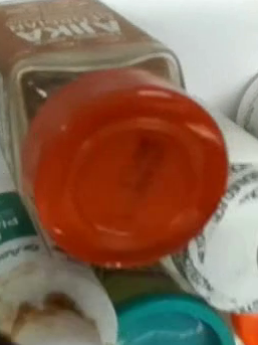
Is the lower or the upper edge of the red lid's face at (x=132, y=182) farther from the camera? Lower.
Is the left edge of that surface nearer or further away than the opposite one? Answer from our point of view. Nearer.
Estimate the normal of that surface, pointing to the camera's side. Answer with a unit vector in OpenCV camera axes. x=0.26, y=0.39, z=-0.88
